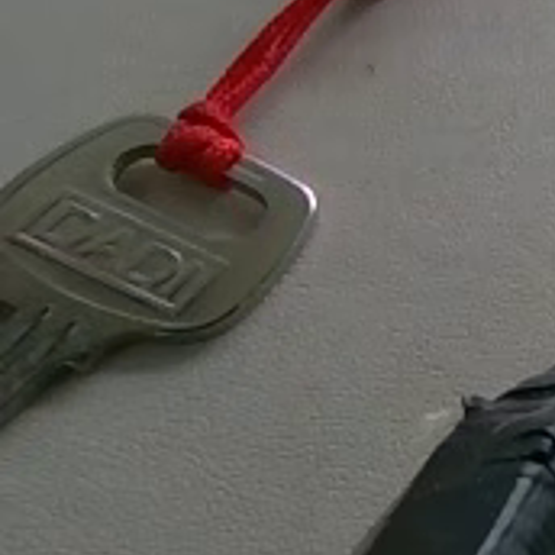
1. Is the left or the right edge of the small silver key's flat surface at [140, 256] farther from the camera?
Left.
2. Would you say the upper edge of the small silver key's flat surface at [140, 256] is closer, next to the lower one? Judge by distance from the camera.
No.
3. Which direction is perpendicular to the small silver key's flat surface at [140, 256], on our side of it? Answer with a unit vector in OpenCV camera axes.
(-0.17, -0.61, -0.77)
